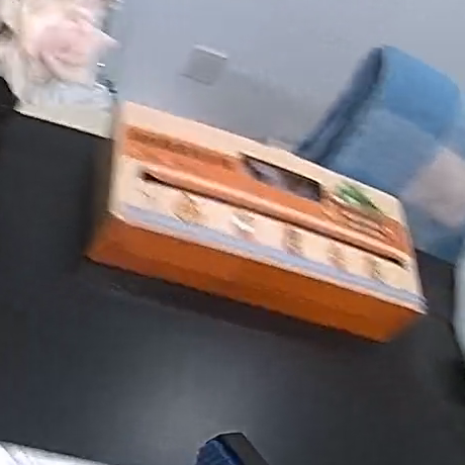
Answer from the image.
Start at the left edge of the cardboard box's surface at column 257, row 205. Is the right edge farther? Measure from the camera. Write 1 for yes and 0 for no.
1

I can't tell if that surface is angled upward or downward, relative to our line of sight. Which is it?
up

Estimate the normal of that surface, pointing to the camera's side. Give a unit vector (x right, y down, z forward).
x=0.47, y=-0.54, z=-0.70

